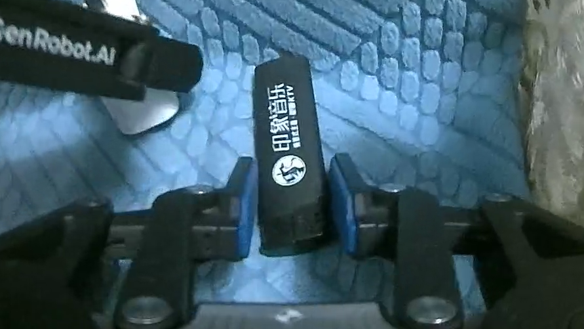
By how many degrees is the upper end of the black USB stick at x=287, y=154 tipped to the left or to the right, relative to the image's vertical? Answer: 6 degrees left.
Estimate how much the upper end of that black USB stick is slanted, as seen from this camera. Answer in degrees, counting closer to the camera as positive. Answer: -34
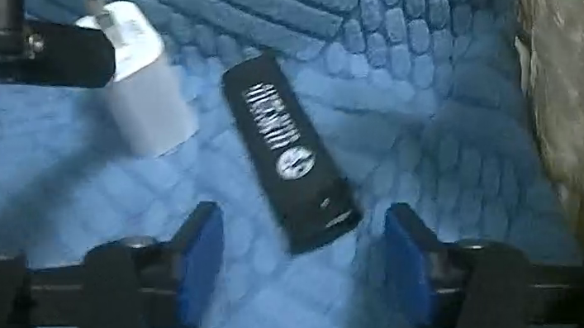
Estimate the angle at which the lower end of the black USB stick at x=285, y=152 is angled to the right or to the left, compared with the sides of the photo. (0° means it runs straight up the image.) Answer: 26 degrees right.
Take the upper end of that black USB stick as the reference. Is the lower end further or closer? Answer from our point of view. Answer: Closer.
